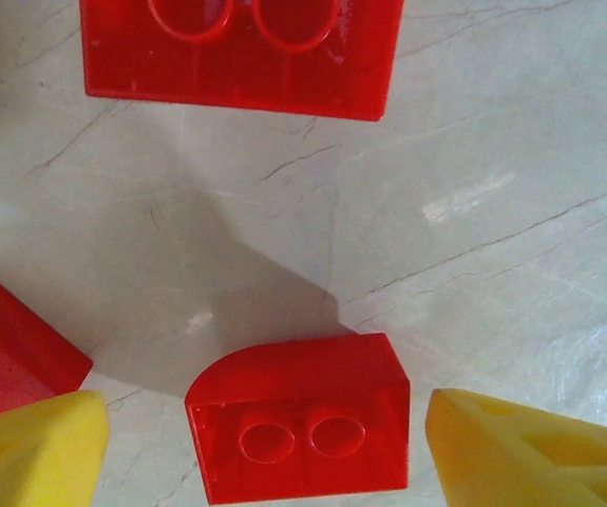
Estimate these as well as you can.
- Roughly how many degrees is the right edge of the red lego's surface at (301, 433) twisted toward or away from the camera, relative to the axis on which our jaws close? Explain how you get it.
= Normal (right, down, forward): x=0.05, y=0.32, z=-0.95
Line between the fingertips: x=1.00, y=-0.01, z=0.10
Result: toward by 2 degrees
